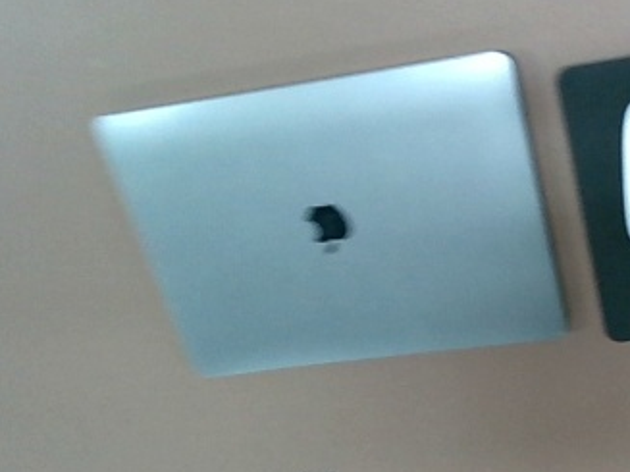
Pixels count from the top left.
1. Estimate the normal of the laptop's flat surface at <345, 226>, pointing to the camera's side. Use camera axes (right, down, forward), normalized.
[-0.41, 0.36, -0.84]
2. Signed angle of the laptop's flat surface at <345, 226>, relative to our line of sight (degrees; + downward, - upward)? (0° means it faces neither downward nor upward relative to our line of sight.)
22
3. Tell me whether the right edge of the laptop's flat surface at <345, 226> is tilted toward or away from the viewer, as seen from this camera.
toward
